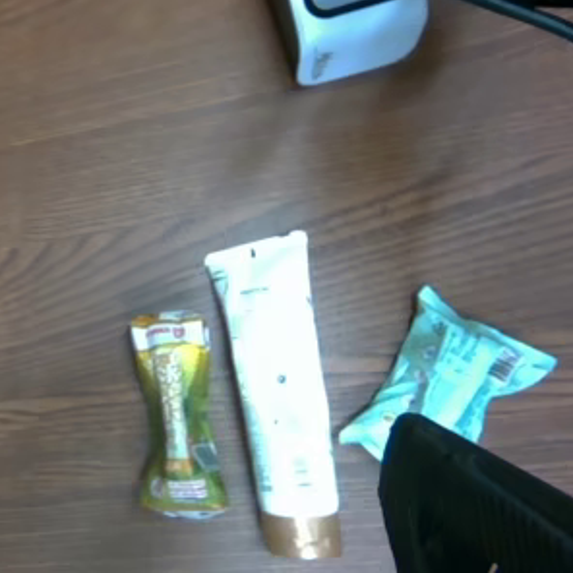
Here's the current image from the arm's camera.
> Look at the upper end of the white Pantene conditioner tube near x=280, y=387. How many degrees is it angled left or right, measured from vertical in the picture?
Left by 10 degrees.
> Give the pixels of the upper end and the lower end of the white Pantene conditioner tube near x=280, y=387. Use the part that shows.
x=254, y=237 and x=310, y=558
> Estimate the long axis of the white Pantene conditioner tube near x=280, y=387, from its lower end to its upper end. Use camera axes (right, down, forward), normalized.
(-0.16, -0.97, 0.20)
